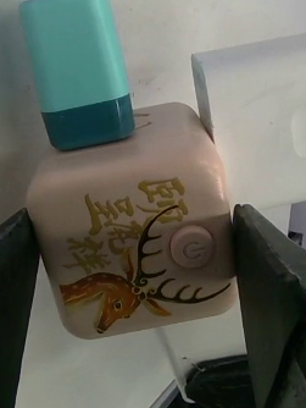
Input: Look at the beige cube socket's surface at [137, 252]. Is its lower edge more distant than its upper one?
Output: yep
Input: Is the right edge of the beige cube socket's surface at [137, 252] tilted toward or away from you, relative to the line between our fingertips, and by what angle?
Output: 3° away from me
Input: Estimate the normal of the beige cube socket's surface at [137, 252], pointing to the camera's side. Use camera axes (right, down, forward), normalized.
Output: x=0.04, y=0.44, z=-0.90
